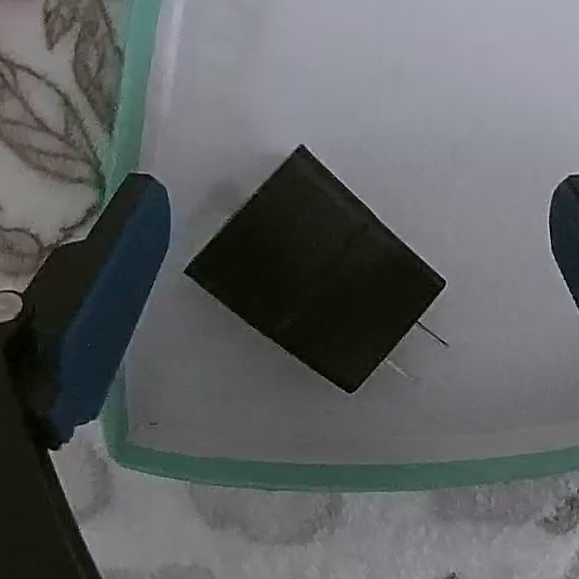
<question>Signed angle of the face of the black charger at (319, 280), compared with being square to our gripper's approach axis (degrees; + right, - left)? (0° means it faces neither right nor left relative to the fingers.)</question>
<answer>12</answer>
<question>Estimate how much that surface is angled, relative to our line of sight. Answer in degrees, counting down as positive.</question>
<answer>6</answer>
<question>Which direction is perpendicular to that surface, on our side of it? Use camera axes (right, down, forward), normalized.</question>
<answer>[0.09, 0.13, -0.99]</answer>
